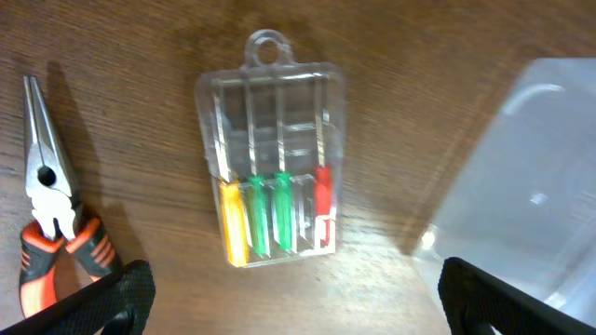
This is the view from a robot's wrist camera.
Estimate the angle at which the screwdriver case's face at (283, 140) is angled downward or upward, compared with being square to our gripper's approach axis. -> 3° up
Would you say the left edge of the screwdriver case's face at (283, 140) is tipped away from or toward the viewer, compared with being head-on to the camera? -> Toward
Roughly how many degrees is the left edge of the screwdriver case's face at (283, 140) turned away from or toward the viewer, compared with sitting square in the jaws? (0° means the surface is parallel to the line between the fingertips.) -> 12° toward
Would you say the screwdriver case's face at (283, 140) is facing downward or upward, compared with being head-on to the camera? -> Down
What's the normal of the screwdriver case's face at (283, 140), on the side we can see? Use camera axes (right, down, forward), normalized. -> x=0.20, y=0.38, z=-0.90
